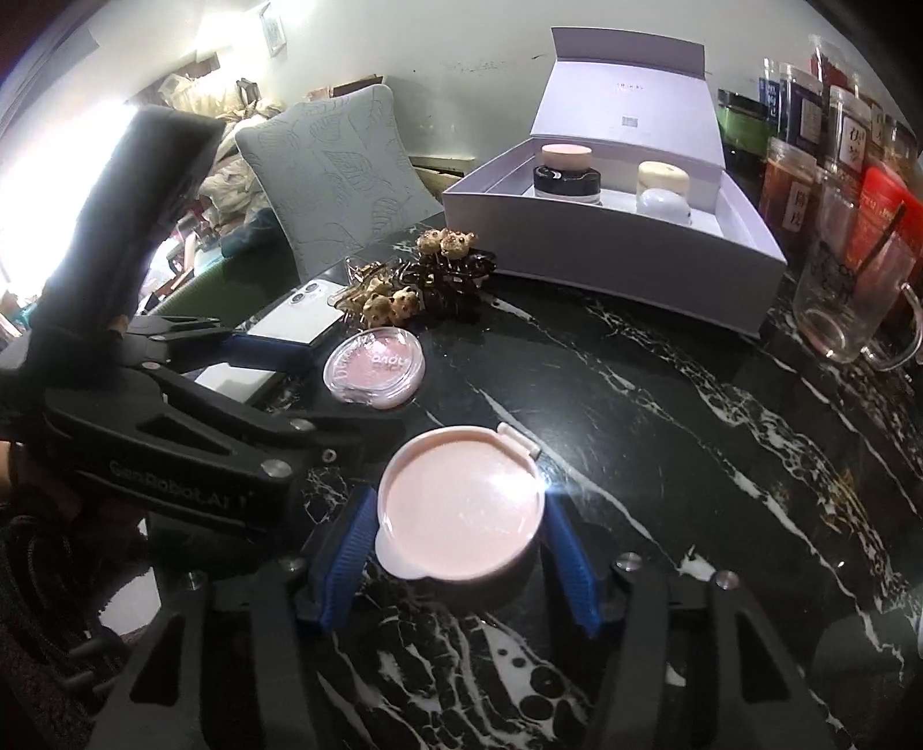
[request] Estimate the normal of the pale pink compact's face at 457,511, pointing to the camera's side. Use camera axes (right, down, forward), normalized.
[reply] x=-0.09, y=-0.68, z=-0.73
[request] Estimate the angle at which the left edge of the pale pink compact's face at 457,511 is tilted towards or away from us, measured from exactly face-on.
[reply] 6 degrees away
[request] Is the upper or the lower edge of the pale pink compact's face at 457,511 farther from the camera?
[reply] upper
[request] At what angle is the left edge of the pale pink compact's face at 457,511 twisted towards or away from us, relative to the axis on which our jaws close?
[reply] 6 degrees away
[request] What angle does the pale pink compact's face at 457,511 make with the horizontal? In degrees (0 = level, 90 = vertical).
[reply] 3 degrees
